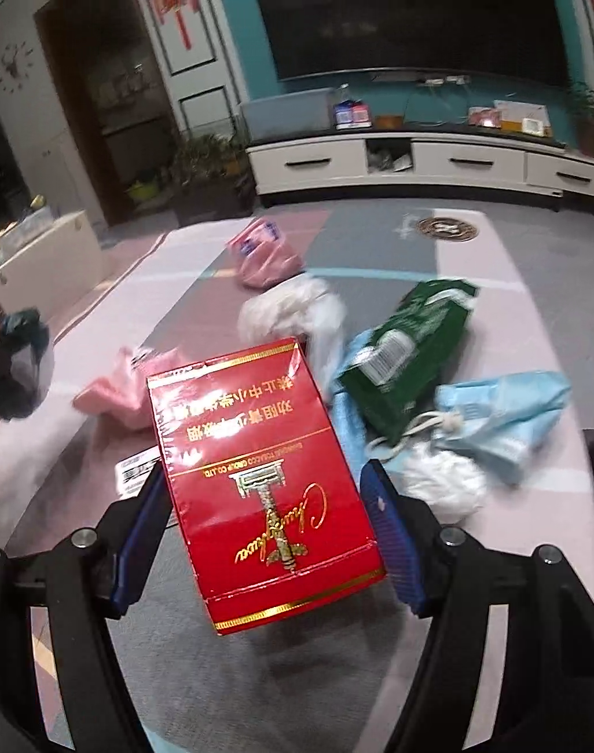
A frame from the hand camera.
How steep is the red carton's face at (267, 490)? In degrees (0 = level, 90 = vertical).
25°.
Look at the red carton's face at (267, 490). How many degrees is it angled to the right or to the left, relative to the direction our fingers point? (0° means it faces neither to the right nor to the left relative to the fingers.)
To the right by 2°.
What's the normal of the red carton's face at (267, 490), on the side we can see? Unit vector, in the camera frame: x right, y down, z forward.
(0.10, -0.43, -0.90)
